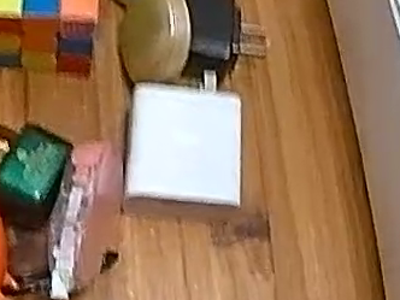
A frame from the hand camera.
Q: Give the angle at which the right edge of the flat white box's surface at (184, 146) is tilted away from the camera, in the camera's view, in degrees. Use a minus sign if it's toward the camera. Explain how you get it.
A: Normal (right, down, forward): [0.18, -0.37, -0.91]
Result: 10
